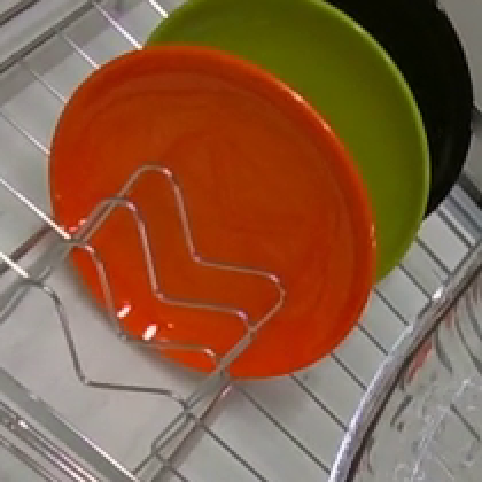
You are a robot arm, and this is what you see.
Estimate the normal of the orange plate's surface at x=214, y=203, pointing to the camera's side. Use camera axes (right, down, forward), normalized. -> [-0.34, 0.33, -0.88]
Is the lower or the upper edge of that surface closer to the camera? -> Upper
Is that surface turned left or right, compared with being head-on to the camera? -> Left
